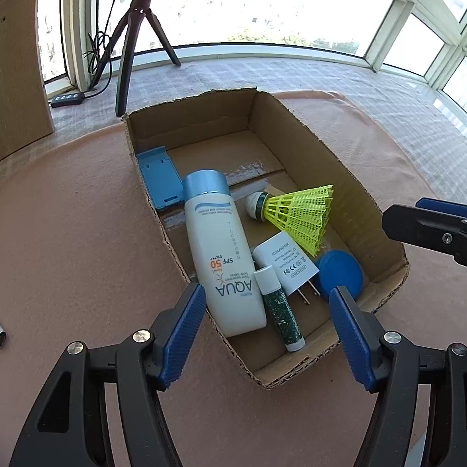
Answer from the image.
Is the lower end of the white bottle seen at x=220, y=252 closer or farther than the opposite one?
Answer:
closer
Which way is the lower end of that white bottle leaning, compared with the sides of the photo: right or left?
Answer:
right
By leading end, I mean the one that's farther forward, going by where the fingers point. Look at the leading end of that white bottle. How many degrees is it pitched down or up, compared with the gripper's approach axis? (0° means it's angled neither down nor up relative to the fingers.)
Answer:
50 degrees up
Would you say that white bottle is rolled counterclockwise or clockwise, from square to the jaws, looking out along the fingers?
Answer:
counterclockwise
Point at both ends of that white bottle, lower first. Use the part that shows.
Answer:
x=244, y=333 and x=200, y=170
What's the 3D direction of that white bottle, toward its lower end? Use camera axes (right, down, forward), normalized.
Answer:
[0.26, 0.88, -0.39]
